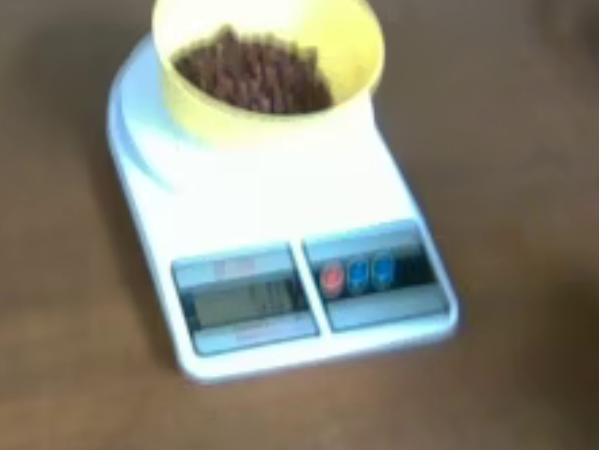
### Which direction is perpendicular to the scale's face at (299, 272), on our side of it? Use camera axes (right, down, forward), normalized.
[0.34, -0.46, -0.82]

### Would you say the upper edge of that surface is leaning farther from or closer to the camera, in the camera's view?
farther

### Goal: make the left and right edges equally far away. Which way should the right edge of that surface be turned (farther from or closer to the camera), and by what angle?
turn it 22° closer to the camera

